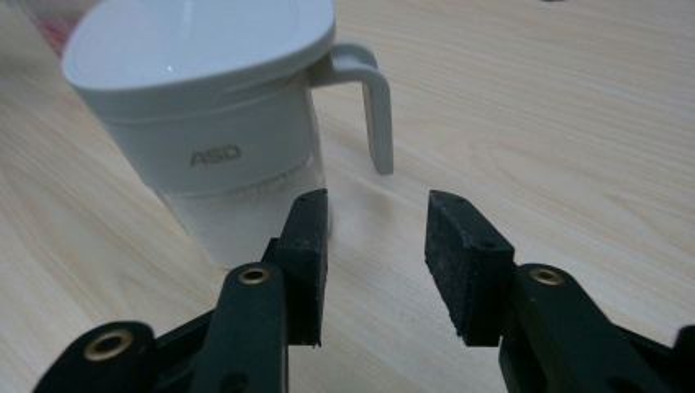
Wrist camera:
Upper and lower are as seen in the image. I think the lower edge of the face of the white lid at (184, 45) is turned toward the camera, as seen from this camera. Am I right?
yes
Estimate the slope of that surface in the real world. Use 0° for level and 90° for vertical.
1°
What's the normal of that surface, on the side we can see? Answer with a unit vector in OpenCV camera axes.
(-0.04, -0.62, -0.78)
